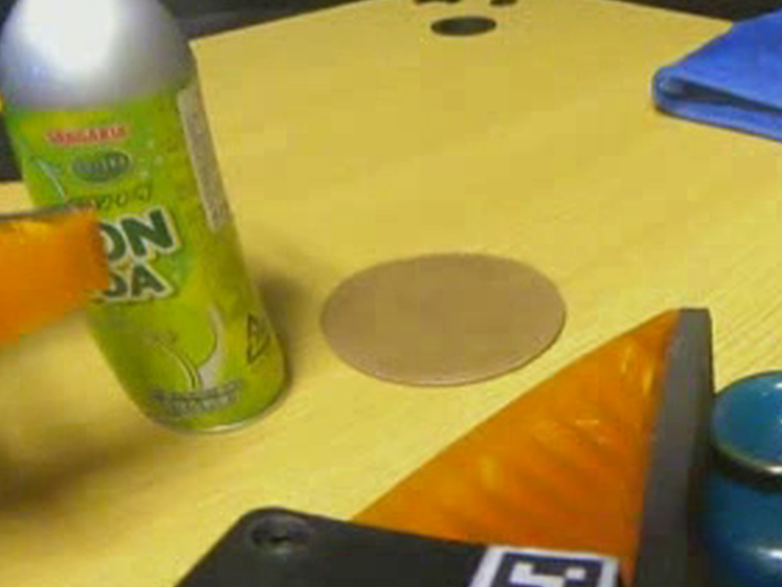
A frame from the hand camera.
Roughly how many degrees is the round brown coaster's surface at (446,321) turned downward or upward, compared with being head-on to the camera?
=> 54° upward
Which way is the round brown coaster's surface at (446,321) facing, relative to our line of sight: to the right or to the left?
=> to the left
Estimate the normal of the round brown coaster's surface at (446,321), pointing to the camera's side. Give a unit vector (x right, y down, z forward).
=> [-0.19, -0.82, -0.54]
